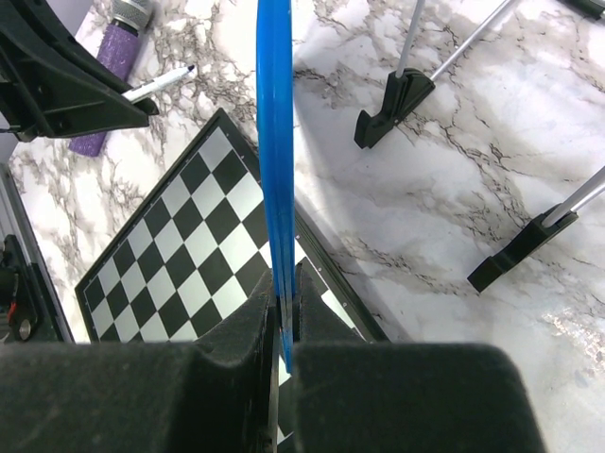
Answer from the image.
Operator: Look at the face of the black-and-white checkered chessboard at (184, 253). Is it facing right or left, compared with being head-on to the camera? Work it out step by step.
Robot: Normal (right, down, forward): x=-0.52, y=-0.15, z=-0.84
Result: left
